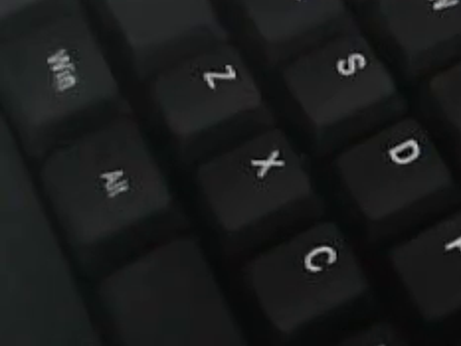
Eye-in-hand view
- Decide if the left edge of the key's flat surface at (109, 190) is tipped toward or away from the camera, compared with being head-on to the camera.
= away from the camera
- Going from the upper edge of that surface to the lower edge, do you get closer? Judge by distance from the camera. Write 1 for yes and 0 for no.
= 1
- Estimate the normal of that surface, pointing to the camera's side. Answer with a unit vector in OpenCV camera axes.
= x=-0.39, y=-0.42, z=-0.82
